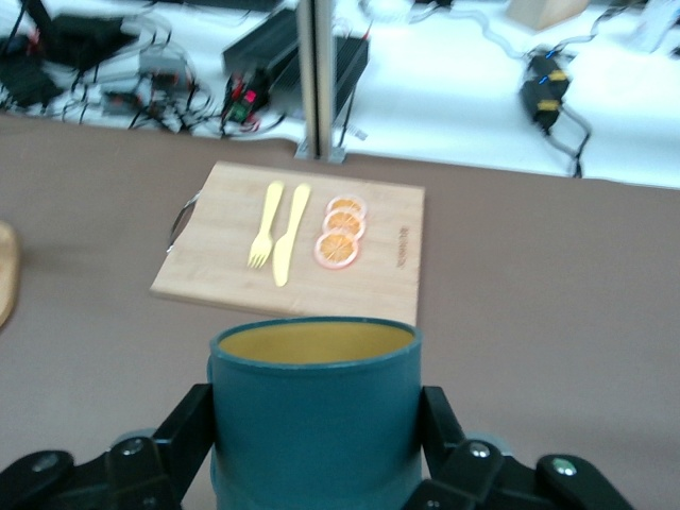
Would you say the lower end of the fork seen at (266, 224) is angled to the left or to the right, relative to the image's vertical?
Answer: To the left.
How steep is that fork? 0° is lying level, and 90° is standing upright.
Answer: 2 degrees.
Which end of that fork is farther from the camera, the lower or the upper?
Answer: The upper end.
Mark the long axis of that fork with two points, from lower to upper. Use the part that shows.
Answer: (256, 268) and (276, 180)
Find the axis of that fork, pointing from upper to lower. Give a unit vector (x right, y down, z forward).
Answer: x=-0.08, y=0.81, z=-0.59
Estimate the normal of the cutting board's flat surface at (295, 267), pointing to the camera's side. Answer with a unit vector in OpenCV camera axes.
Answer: x=0.01, y=-0.59, z=-0.80
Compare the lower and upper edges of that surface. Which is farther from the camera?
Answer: The upper edge.
